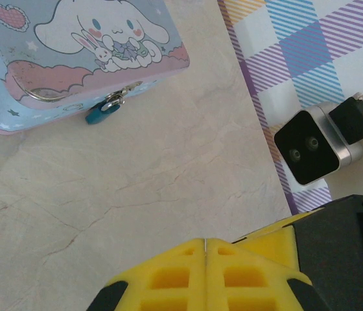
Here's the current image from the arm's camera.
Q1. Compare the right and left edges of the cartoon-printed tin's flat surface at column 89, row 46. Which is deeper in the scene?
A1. the right edge

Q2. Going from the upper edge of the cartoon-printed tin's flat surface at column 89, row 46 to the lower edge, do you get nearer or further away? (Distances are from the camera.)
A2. nearer

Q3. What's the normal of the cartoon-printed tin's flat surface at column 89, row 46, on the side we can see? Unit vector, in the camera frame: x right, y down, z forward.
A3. x=0.72, y=-0.25, z=-0.65

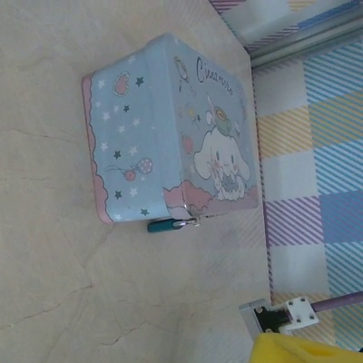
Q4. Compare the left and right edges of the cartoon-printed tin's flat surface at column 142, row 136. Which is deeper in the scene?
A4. the left edge

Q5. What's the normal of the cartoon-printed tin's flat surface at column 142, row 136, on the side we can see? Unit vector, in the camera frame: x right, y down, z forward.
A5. x=-0.45, y=-0.04, z=-0.89

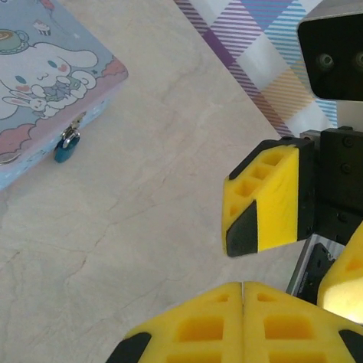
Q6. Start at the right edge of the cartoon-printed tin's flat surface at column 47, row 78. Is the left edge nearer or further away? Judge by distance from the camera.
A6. nearer

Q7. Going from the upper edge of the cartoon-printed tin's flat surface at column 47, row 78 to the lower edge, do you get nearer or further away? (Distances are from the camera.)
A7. nearer

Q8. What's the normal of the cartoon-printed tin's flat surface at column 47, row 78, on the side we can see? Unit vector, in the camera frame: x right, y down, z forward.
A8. x=0.53, y=-0.40, z=-0.75

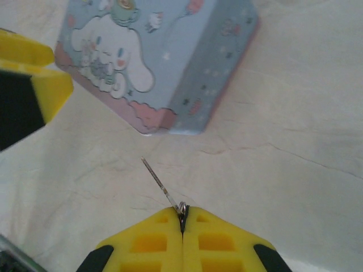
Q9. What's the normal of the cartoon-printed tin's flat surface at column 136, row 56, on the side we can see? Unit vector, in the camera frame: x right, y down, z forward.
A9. x=-0.56, y=-0.02, z=-0.83

